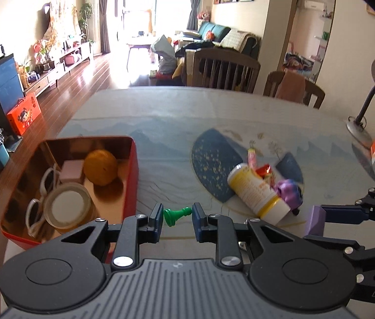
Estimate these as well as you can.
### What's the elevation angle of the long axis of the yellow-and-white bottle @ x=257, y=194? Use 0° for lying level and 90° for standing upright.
1°

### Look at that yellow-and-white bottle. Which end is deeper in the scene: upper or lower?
Upper

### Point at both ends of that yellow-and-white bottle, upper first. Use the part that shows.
x=233, y=168 and x=280, y=221

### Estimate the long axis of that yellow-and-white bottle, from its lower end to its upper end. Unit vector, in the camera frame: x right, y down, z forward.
[-0.54, -0.65, 0.54]

